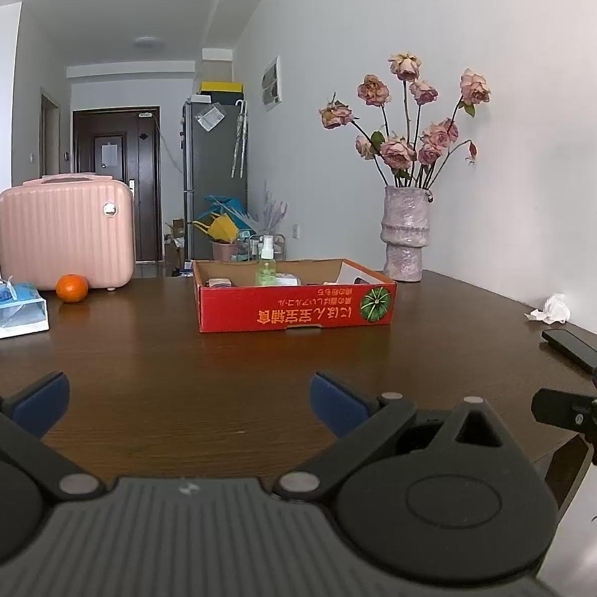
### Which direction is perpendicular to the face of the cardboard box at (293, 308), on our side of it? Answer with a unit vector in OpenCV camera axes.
(0.29, 0.30, -0.91)

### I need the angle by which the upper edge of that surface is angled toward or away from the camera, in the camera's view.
20 deg toward

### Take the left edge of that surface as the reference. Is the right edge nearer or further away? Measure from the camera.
Further away

